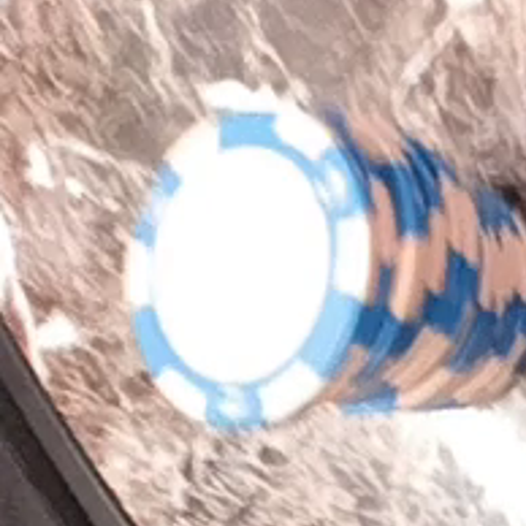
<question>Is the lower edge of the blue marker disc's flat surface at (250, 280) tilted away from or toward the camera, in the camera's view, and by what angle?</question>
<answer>toward the camera by 7 degrees</answer>
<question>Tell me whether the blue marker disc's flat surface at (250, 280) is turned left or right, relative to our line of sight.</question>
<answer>left</answer>
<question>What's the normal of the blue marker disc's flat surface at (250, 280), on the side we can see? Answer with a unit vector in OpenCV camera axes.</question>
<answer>(-0.60, -0.12, -0.79)</answer>
